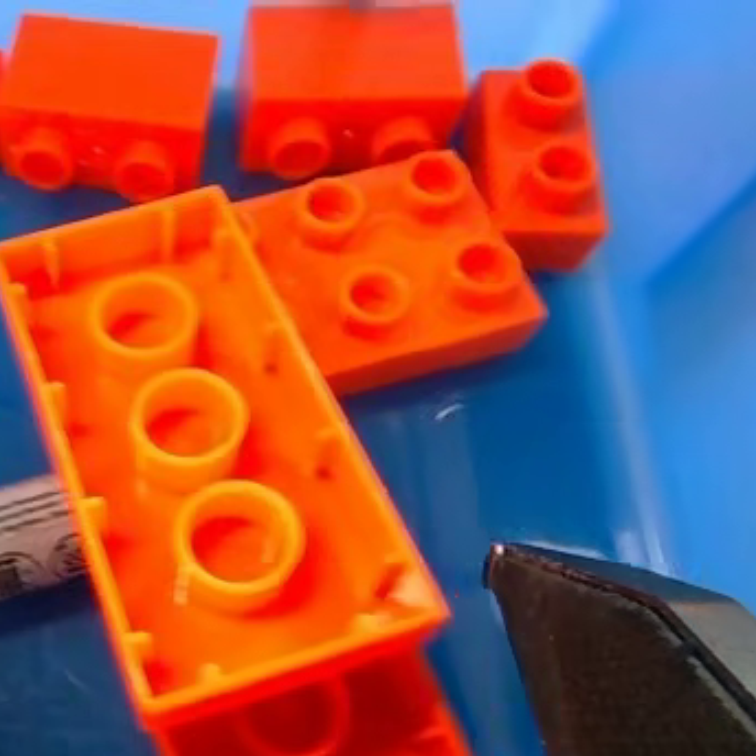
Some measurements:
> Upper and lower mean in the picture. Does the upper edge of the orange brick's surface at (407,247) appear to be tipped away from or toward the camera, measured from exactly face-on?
Away.
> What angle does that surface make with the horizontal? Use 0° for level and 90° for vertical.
3 degrees.
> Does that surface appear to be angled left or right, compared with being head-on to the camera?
Right.
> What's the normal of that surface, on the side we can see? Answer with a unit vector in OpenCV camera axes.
(0.27, -0.47, -0.84)
